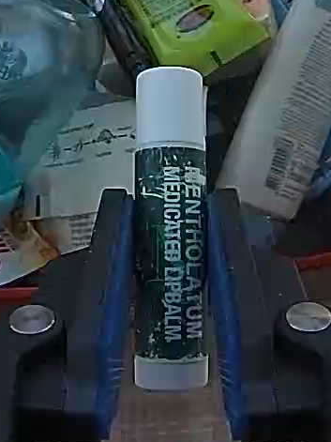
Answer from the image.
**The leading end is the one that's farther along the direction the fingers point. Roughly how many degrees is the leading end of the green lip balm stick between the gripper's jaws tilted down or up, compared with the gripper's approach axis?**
Up by 52°

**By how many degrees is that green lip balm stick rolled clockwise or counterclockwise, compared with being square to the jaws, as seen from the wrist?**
Clockwise by 1°

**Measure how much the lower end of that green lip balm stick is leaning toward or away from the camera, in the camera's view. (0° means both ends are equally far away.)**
Toward by 6°

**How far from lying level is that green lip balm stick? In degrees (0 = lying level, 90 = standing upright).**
15°

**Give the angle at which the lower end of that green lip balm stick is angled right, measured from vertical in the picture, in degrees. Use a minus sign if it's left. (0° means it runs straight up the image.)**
-1

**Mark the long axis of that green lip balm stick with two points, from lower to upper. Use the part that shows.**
x=169, y=391 and x=174, y=67

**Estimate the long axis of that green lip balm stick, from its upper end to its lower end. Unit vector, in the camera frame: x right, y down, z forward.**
[-0.02, 0.99, -0.10]

